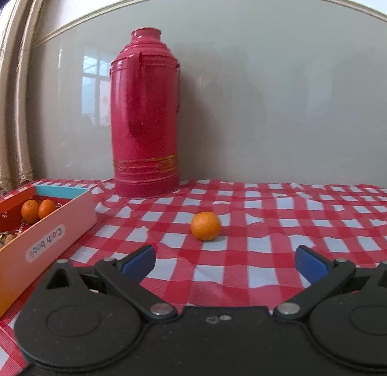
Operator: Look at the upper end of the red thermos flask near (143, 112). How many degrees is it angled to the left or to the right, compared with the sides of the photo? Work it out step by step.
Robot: Ends: upper (148, 27); lower (148, 197)
Result: 0 degrees.
